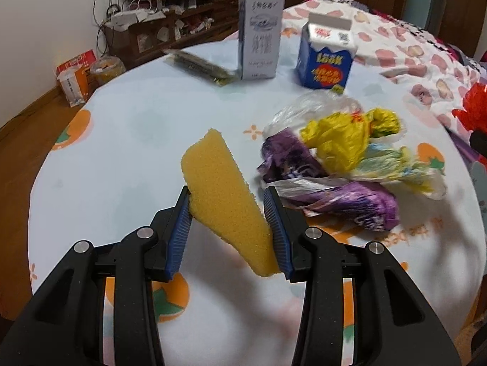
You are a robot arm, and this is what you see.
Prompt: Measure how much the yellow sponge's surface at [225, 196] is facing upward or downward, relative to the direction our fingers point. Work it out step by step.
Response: Normal (right, down, forward): (0.07, -0.26, -0.96)
Fingers: (-0.08, -0.45, 0.89)
Result: Up by 42 degrees

